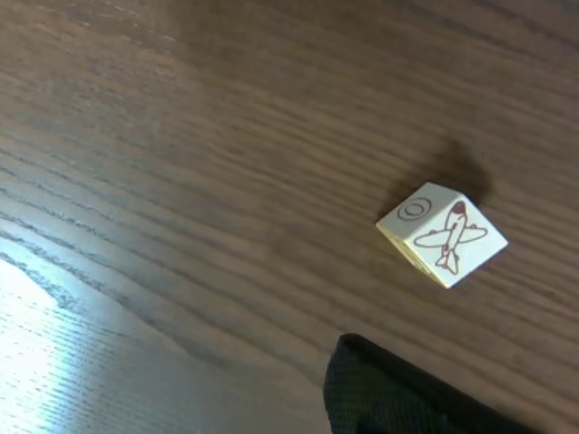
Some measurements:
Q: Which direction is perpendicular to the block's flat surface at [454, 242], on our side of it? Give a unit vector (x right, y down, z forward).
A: x=0.23, y=0.23, z=-0.95
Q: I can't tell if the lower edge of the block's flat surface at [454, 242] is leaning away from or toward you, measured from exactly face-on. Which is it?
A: Away
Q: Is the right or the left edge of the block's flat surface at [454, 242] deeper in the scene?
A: Right
